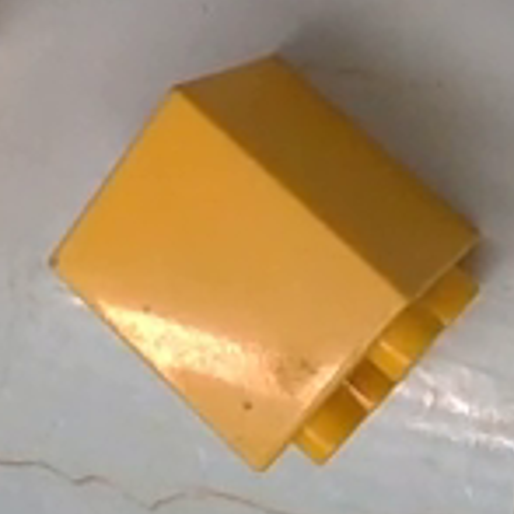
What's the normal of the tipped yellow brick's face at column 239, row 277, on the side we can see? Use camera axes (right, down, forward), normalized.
[-0.40, 0.24, -0.88]
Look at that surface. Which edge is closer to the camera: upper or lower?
upper
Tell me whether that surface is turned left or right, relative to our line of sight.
left
